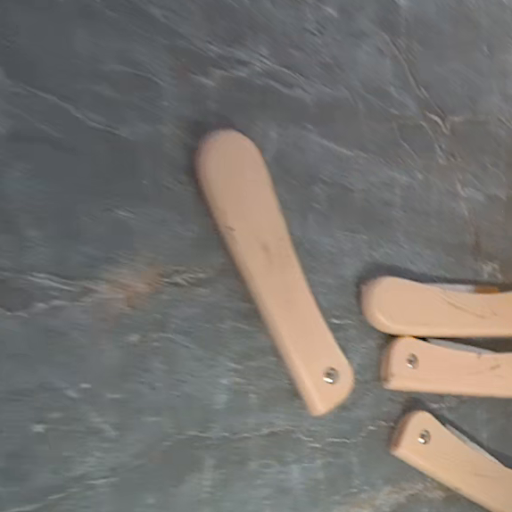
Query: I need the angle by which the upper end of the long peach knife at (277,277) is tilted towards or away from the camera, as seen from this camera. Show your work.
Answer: Ends: upper (216,131); lower (332,409)
Axis, lower to upper (right, down, forward): x=-0.37, y=-0.93, z=-0.06
Result: Towards by 6 degrees
